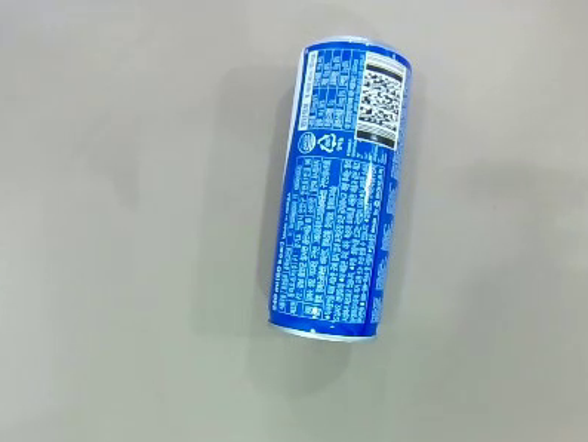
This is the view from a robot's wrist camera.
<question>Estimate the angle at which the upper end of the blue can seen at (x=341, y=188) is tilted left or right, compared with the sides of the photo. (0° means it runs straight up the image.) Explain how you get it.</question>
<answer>Ends: upper (x=358, y=38); lower (x=322, y=339)
Result: 7° right</answer>
